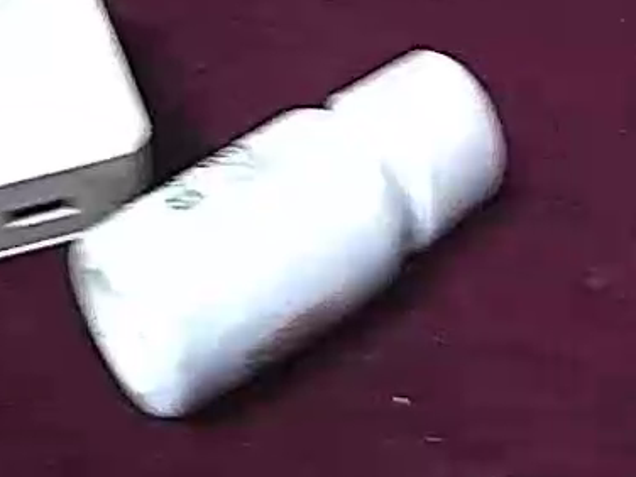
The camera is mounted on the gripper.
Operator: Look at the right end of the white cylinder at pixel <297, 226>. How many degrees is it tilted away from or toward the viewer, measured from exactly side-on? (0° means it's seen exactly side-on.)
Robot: away from the viewer by 29°
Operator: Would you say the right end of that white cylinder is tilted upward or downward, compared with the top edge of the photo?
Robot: upward
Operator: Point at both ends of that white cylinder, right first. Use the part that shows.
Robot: <479, 82> and <103, 359>
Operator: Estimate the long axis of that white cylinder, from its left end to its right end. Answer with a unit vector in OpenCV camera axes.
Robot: x=0.74, y=-0.49, z=0.47
